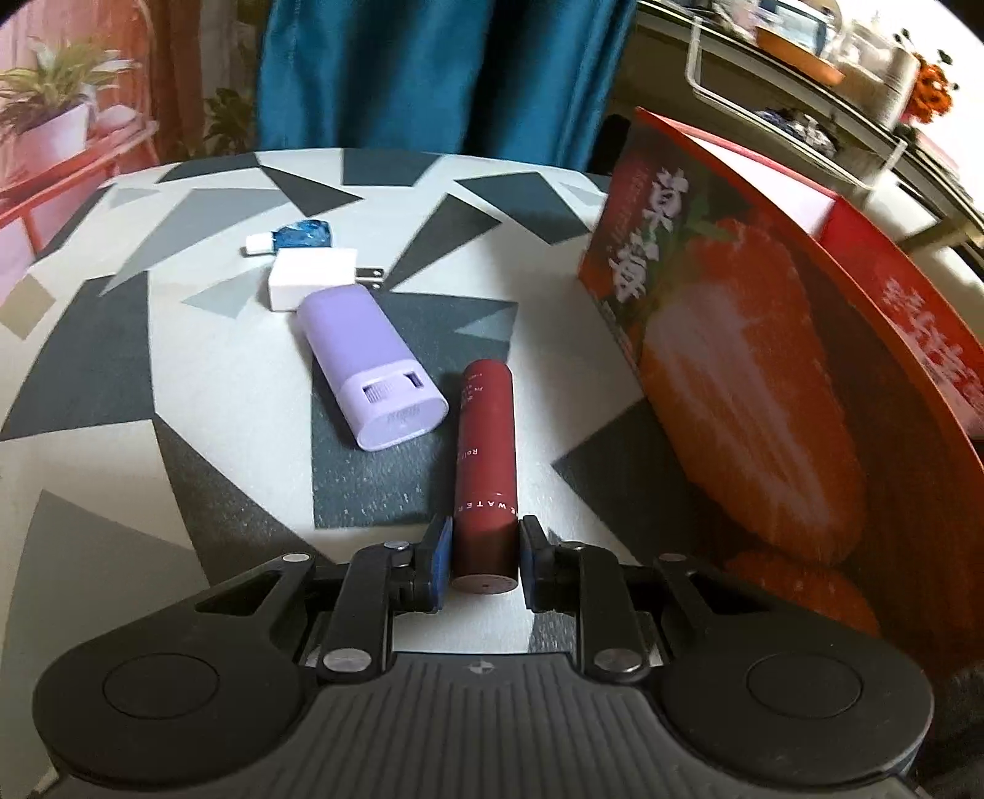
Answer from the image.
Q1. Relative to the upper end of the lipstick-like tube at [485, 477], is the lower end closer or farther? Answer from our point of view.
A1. Closer.

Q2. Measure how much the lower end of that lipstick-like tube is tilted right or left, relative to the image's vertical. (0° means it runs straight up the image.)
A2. Left by 1 deg.

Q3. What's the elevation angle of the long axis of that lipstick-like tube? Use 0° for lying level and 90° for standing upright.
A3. 9 deg.

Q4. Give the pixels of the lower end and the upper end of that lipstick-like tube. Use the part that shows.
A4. [484, 594] and [487, 359]

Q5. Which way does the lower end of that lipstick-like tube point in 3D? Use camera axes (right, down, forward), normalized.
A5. [0.00, 0.64, -0.77]

